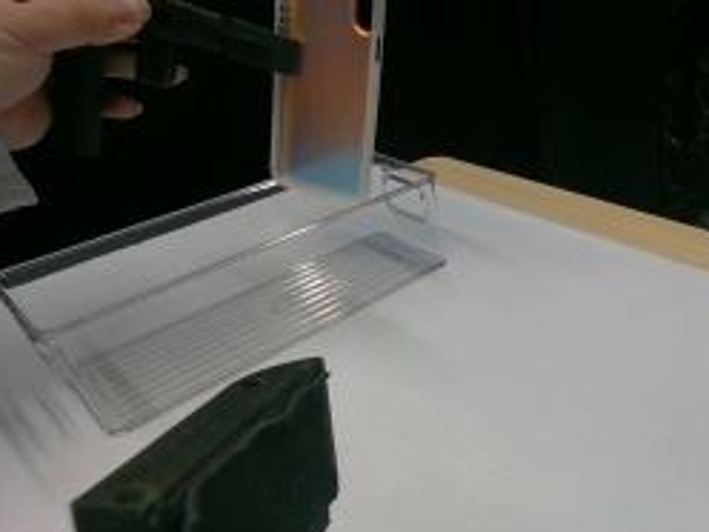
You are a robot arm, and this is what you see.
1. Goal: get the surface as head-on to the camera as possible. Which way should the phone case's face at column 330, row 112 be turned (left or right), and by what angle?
Turn it 38° right
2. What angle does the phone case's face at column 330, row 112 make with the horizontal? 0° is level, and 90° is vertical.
73°
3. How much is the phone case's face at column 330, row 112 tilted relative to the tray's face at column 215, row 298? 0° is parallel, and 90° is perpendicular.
72°
